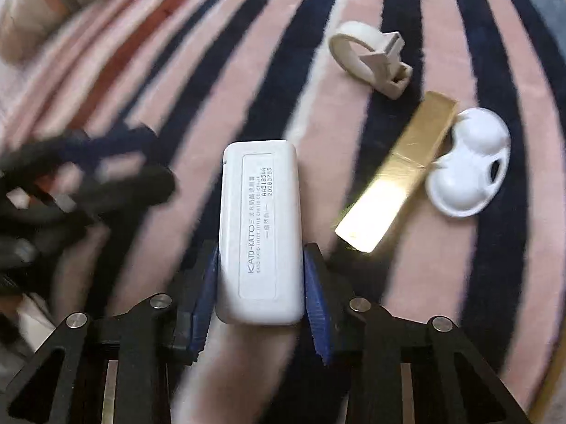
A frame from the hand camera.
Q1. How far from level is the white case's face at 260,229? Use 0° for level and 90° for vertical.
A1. 13°

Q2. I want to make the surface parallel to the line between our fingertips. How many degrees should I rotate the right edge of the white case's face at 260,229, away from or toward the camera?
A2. turn it 8° away from the camera

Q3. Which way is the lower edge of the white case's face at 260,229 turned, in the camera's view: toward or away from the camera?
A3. toward the camera

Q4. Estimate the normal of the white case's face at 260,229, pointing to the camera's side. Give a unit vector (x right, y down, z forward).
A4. x=-0.04, y=-0.38, z=-0.92

